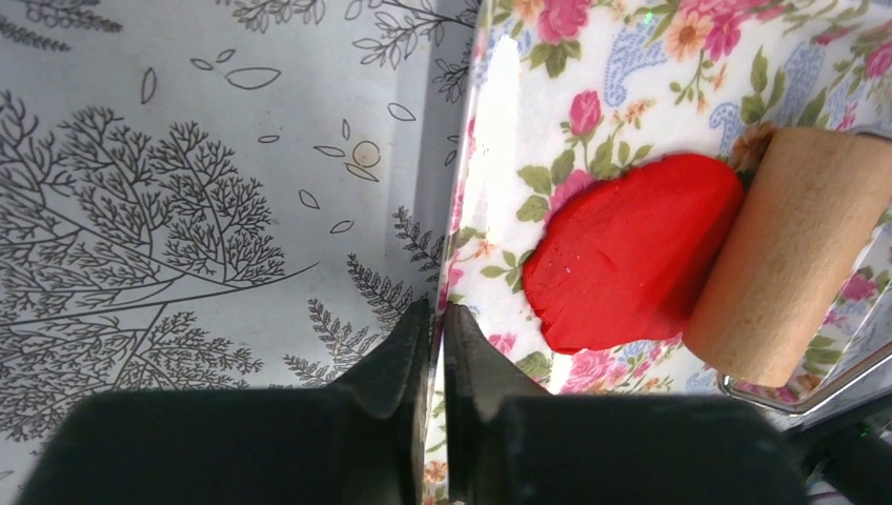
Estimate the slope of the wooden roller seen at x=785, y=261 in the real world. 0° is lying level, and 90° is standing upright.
5 deg.

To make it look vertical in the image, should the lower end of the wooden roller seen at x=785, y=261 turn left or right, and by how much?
Turn it right by 27 deg.

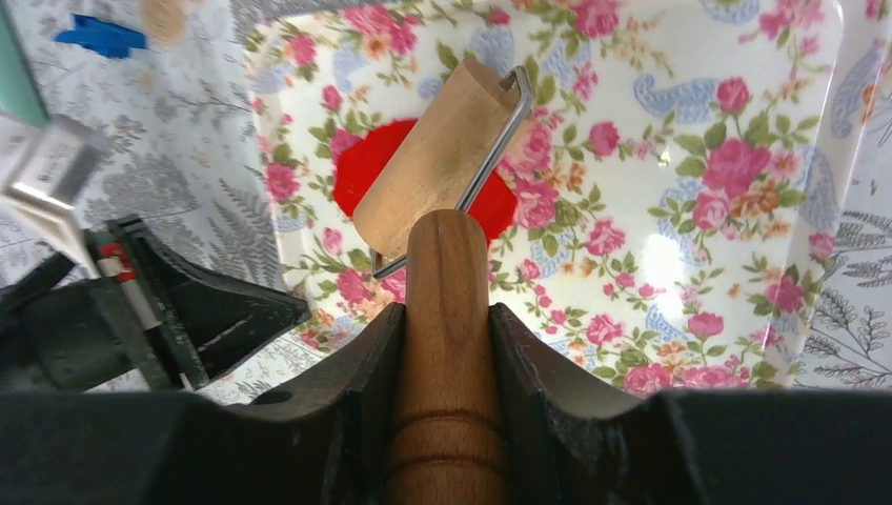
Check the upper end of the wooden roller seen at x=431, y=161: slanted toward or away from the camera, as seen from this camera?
Toward the camera.

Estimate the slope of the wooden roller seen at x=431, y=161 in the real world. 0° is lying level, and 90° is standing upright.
1 deg.

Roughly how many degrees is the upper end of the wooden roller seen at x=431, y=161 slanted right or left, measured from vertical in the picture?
Right by 39 deg.

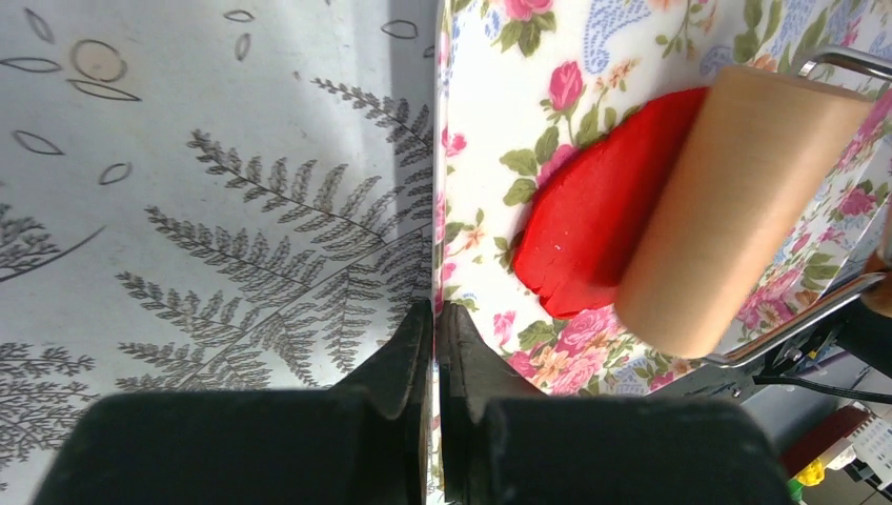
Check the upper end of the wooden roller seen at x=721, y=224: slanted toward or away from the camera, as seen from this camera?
Toward the camera.

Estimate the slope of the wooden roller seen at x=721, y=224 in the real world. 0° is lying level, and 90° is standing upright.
0 deg.

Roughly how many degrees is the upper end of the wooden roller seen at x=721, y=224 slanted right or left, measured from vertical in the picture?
Right by 28 deg.

